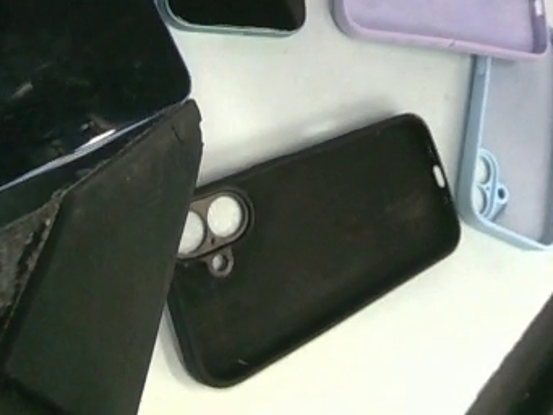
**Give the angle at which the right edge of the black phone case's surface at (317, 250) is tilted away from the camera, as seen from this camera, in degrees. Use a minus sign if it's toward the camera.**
32

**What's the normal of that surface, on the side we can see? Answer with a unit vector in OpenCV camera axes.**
x=0.47, y=-0.08, z=-0.88

